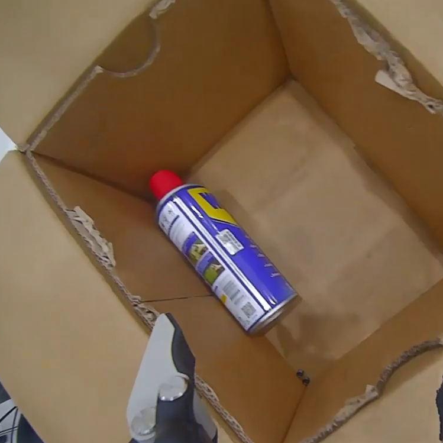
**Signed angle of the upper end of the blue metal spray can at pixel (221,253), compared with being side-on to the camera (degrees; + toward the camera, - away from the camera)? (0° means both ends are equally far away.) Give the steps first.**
Ends: upper (157,172); lower (275,321)
Axis, lower to upper (right, down, forward): [-0.54, -0.72, 0.44]
Result: -23

